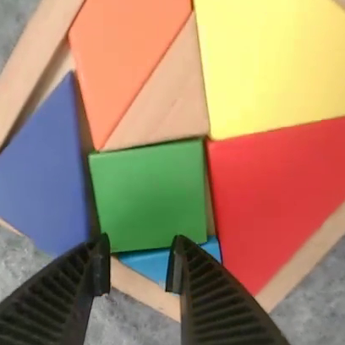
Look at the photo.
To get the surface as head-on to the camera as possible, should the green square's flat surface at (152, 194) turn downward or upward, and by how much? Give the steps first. Normal (right, down, forward): x=0.09, y=0.30, z=-0.95
Result: turn it 21 deg upward
